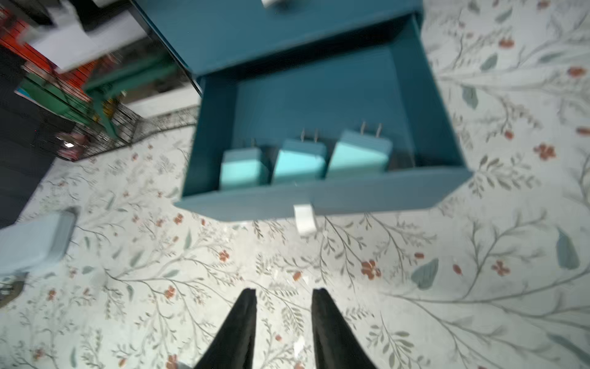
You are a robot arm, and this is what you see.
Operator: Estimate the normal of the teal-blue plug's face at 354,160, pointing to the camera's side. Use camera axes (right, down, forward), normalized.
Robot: x=-0.30, y=0.02, z=-0.95
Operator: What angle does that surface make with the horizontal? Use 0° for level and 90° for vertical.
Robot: 24°
